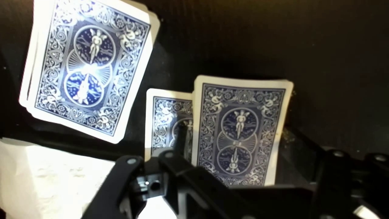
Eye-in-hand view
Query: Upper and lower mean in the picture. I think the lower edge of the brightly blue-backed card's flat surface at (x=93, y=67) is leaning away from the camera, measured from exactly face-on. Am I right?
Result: Yes
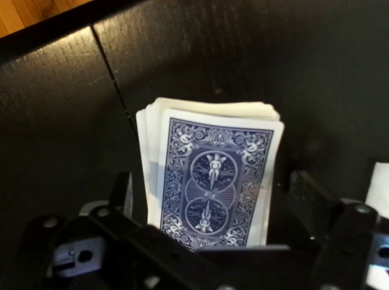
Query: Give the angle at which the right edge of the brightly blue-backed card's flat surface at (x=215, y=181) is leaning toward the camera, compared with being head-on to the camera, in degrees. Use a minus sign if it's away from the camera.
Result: 2
